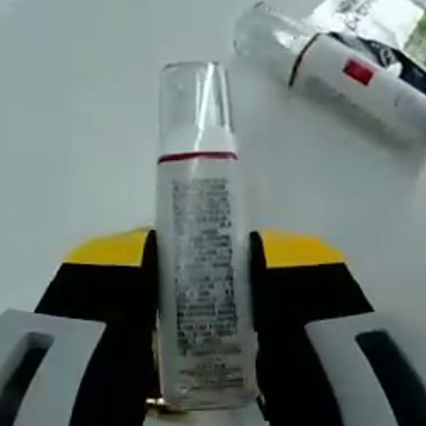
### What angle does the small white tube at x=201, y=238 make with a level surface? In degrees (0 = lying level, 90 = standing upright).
2°

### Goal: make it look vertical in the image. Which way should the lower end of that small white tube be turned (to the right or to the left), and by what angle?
turn it left by 3°

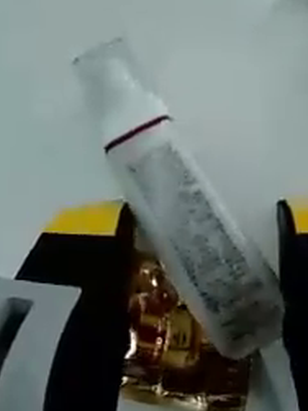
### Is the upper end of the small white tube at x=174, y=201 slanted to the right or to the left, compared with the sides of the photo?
left

